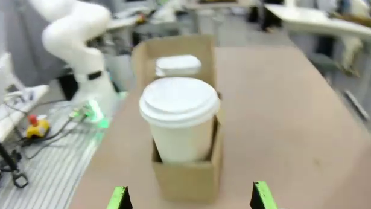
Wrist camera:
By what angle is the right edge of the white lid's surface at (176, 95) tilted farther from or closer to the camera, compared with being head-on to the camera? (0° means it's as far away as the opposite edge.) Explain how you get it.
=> Normal (right, down, forward): (-0.02, -0.71, -0.70)
Result: Closer to the camera by 5 degrees
